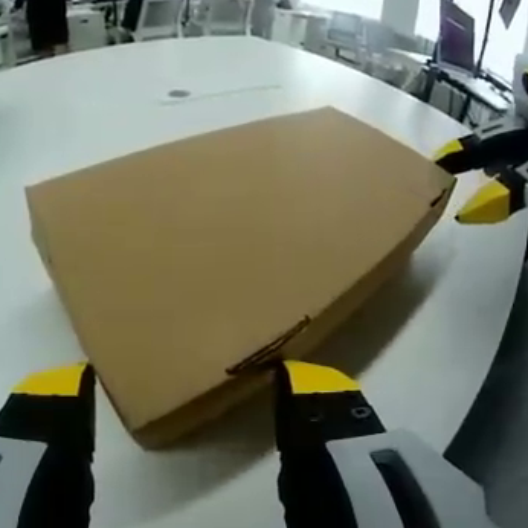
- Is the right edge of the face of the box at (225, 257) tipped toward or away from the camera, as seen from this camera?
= away
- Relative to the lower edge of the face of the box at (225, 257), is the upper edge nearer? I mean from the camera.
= no
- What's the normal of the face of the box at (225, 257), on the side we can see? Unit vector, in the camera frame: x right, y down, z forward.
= x=0.19, y=-0.65, z=-0.74
